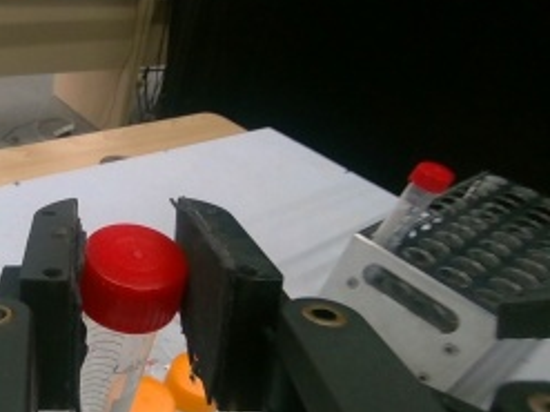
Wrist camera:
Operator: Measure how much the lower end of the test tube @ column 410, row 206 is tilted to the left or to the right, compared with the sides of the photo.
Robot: left by 36 deg
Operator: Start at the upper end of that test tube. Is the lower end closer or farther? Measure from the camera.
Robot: farther
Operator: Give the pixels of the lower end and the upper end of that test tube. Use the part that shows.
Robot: column 382, row 246 and column 441, row 164
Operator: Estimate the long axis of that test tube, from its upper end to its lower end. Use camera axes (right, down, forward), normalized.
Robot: x=-0.30, y=0.73, z=0.61
